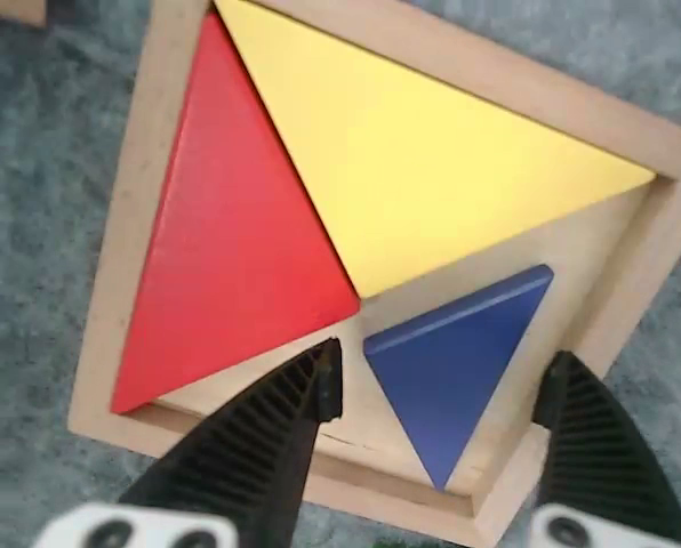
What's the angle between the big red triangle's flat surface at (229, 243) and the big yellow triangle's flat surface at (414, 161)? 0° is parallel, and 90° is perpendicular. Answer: 1 degree.
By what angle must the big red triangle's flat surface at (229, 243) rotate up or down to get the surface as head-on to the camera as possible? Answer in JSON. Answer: {"turn": "up", "degrees": 17}
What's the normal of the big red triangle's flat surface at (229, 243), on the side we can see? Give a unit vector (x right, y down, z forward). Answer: x=-0.04, y=0.33, z=-0.94
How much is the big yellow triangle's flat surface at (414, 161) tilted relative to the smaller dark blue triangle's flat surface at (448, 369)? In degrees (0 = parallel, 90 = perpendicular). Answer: 4 degrees.
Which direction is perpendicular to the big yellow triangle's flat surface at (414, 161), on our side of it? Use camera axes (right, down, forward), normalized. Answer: x=-0.05, y=0.34, z=-0.94
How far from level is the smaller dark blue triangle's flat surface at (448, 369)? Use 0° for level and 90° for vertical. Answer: 4 degrees.
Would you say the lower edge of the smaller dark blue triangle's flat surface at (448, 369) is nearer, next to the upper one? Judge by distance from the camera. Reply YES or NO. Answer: NO
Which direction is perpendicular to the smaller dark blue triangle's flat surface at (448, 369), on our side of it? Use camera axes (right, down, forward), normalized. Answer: x=-0.02, y=0.40, z=-0.92
